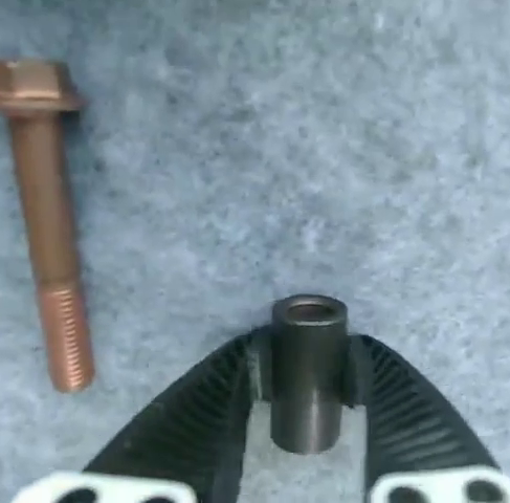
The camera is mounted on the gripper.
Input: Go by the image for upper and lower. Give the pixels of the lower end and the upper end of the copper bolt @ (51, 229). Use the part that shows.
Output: (73, 391) and (30, 58)
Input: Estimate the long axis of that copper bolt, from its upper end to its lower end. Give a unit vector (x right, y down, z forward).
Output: [-0.01, 0.94, 0.34]
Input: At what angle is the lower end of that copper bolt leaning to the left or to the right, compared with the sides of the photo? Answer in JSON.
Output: {"direction": "right", "degrees": 7}
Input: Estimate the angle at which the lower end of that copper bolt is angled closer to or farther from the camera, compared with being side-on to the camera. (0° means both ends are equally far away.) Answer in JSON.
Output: {"direction": "farther", "degrees": 18}
